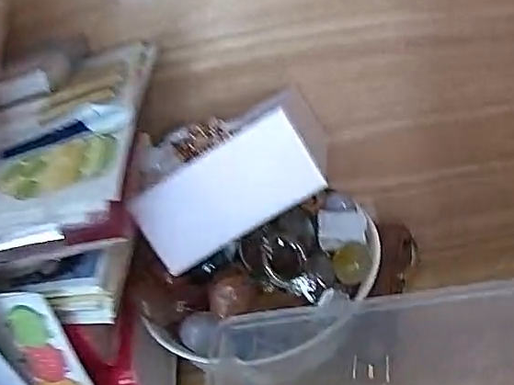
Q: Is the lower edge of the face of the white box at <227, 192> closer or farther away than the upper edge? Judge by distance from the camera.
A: Farther away
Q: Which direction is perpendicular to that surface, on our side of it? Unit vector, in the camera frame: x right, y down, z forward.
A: (-0.08, 0.37, -0.93)
